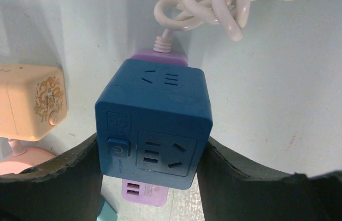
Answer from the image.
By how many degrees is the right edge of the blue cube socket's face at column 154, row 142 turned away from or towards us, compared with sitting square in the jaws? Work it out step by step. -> Normal (right, down, forward): x=-0.06, y=0.49, z=-0.87
Line between the fingertips: x=1.00, y=-0.01, z=0.09
Result: towards us by 8°
